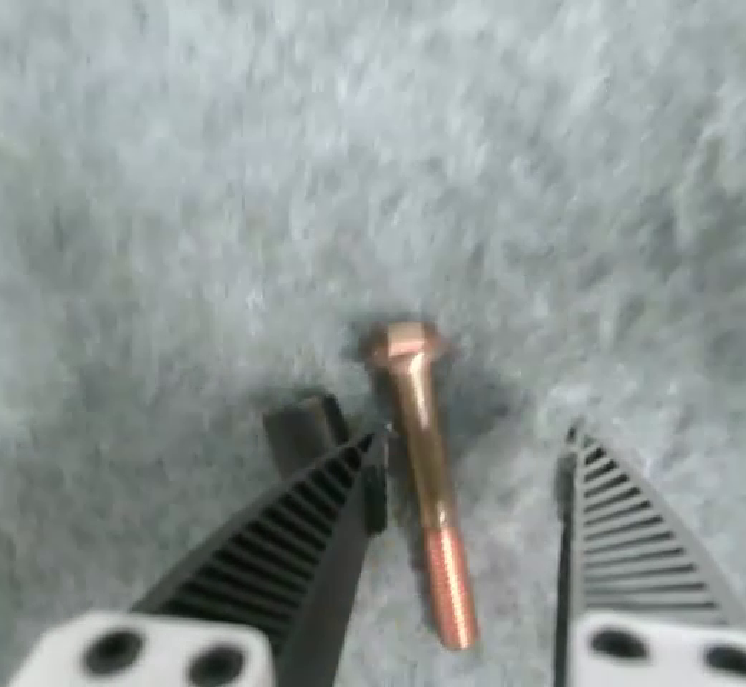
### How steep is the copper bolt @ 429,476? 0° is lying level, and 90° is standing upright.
7 degrees

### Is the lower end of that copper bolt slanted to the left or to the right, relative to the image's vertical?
right

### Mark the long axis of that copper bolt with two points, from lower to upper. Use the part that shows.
462,649 and 400,321

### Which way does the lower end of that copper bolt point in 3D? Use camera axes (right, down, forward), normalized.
(0.19, 0.98, 0.01)

